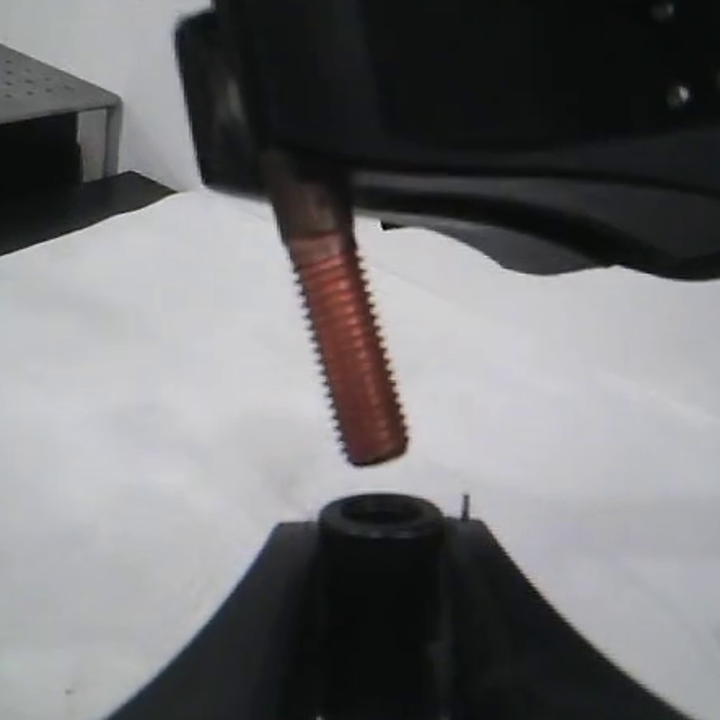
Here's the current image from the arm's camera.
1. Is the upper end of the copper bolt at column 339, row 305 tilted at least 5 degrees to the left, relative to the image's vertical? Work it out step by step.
Ends: upper column 296, row 142; lower column 381, row 462
Result: yes
